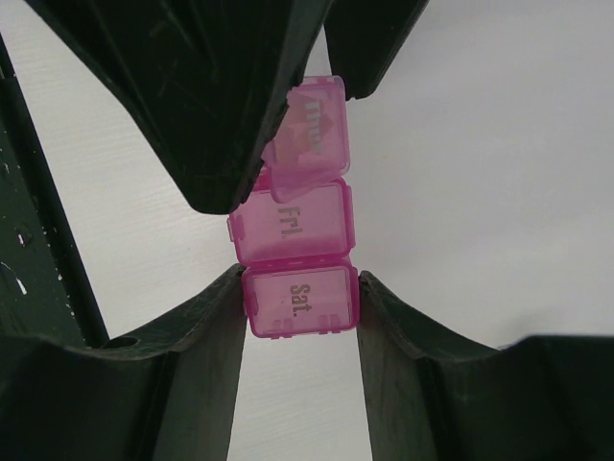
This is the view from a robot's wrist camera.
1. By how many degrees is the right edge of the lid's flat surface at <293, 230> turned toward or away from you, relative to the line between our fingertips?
Toward me by 1°.
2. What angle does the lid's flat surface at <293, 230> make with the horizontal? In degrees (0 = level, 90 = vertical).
11°.
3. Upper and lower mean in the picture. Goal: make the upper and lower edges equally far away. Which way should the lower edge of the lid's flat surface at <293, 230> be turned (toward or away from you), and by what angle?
Turn it toward me by 18°.
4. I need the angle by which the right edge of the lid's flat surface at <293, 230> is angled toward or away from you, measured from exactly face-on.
Toward me by 3°.
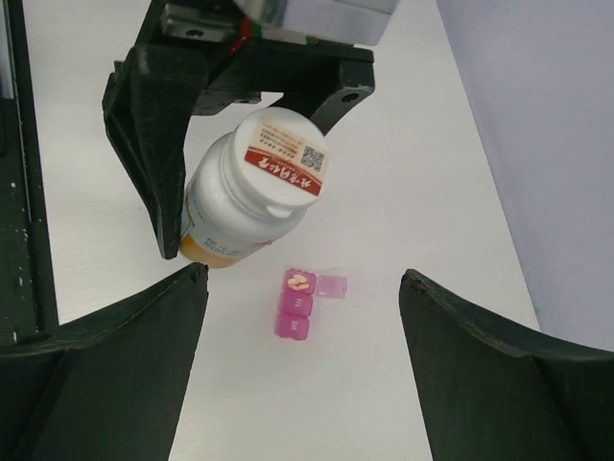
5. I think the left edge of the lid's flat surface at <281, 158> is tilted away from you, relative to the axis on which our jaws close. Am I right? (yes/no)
No.
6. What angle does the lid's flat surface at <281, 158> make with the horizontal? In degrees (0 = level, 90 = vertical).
6°.
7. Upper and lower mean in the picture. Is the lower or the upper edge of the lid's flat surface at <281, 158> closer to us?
The lower edge.
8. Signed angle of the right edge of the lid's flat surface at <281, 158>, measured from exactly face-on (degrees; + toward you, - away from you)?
-27
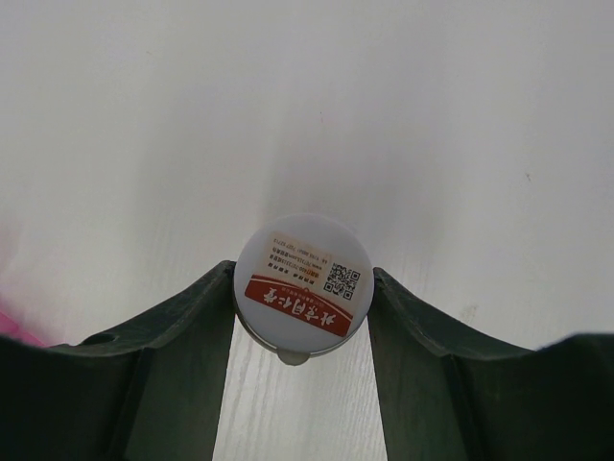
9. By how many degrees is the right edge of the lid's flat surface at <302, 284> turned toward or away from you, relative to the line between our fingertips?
Away from me by 3°.
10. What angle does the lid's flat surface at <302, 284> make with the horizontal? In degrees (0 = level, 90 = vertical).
12°.
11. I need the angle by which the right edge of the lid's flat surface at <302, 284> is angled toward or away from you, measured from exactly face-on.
Away from me by 2°.
